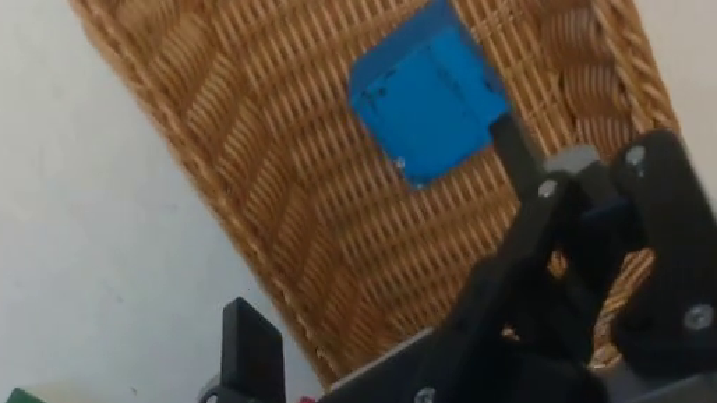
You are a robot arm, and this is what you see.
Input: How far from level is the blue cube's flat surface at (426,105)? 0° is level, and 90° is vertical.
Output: 2 degrees.
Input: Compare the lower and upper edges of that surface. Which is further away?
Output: Lower.
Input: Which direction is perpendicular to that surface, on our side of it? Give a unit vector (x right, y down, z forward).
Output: (-0.07, 0.45, -0.89)
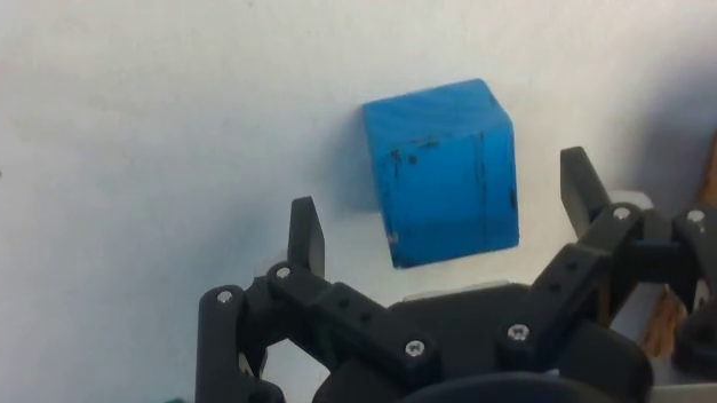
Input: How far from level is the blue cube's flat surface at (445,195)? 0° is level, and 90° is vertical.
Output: 2 degrees.
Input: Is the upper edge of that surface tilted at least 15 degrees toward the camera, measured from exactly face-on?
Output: Yes.
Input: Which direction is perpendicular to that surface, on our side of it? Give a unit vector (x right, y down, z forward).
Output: (0.04, 0.43, -0.90)
